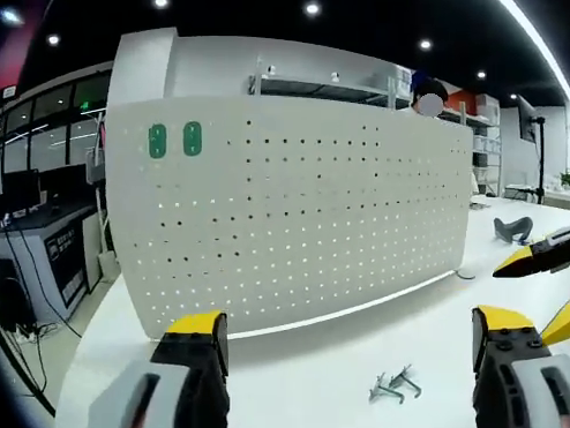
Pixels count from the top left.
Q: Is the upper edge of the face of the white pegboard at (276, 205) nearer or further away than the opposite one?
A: nearer
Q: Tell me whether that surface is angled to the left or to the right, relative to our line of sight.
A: to the right
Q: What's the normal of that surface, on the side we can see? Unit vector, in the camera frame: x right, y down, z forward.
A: [0.25, 0.21, -0.95]
